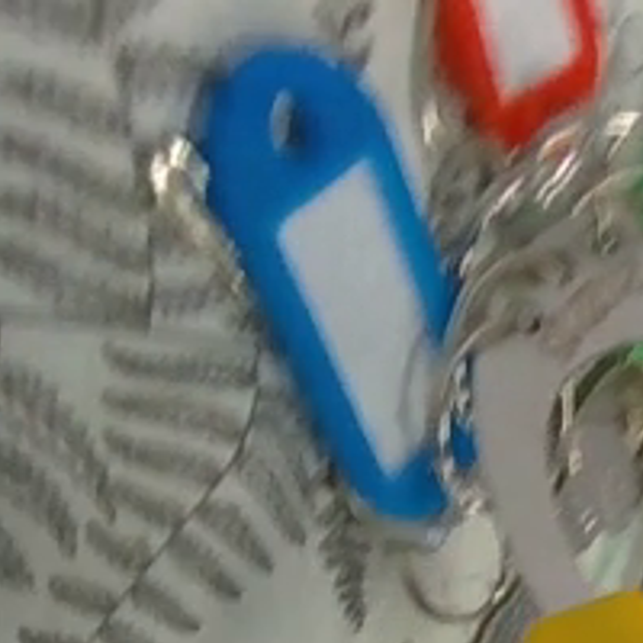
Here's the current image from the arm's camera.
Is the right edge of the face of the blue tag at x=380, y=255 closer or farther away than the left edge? Farther away.
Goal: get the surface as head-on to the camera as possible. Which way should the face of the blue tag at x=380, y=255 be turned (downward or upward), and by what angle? Turn it 8° up.
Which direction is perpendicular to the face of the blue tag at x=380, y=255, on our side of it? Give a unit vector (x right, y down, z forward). [0.72, 0.11, -0.69]
